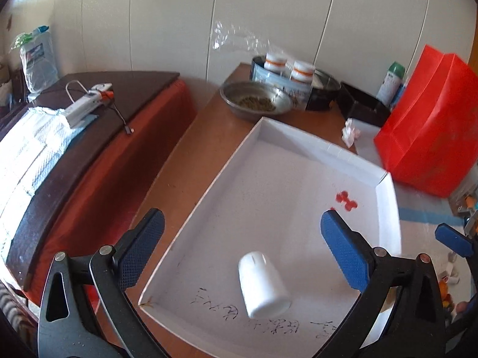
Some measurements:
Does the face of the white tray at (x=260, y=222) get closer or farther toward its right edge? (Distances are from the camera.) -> farther
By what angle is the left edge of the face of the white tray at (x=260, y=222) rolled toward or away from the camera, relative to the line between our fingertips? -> 7° toward
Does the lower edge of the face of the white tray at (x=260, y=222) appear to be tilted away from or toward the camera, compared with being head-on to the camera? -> toward
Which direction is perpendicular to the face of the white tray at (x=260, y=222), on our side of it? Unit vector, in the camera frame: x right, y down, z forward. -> (0.13, -0.62, -0.77)
